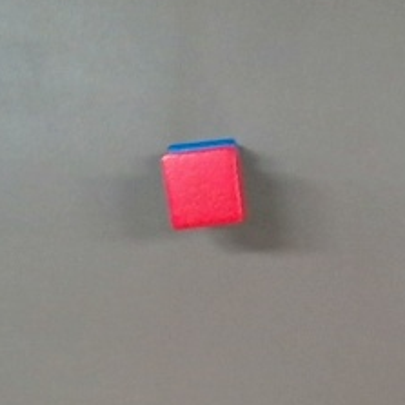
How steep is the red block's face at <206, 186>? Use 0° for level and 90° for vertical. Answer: 9 degrees
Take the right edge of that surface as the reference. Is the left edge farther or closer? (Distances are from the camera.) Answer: farther
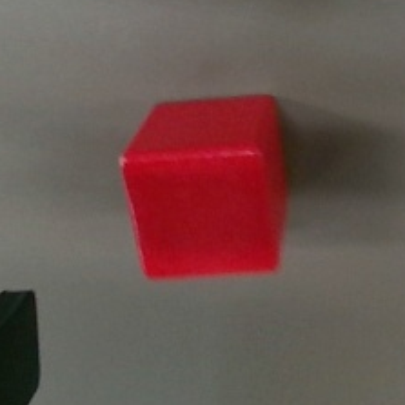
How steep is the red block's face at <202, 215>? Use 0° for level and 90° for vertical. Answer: 1 degree
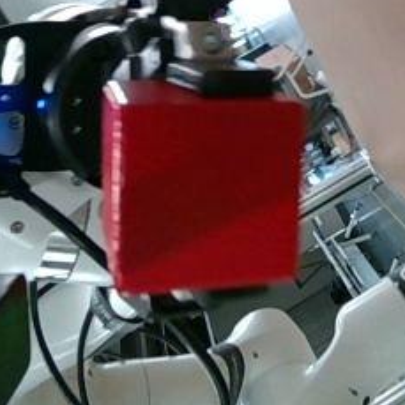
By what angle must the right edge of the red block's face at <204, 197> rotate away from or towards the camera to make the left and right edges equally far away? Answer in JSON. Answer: {"turn": "towards", "degrees": 10}
